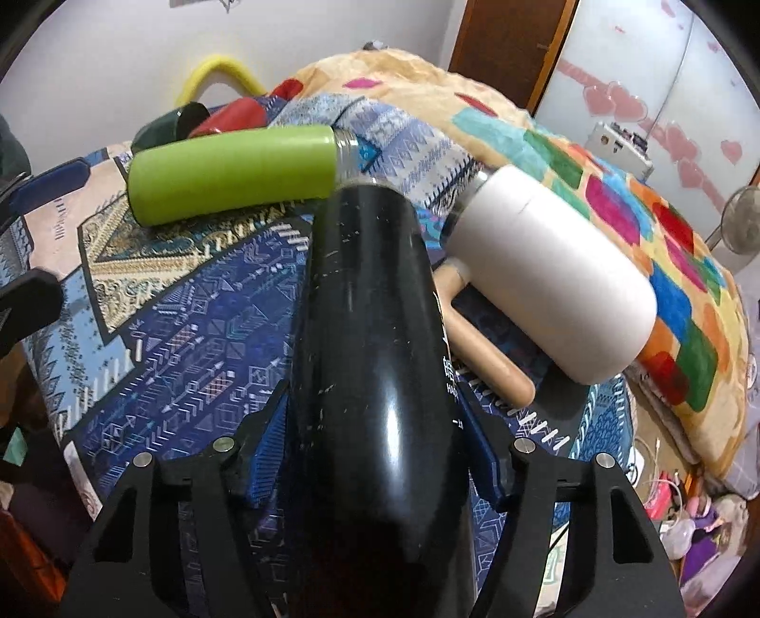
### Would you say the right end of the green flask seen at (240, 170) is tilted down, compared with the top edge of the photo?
No

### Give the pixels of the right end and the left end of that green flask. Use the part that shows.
(356, 160) and (128, 198)

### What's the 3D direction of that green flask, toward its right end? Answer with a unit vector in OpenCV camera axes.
x=0.93, y=-0.16, z=0.33

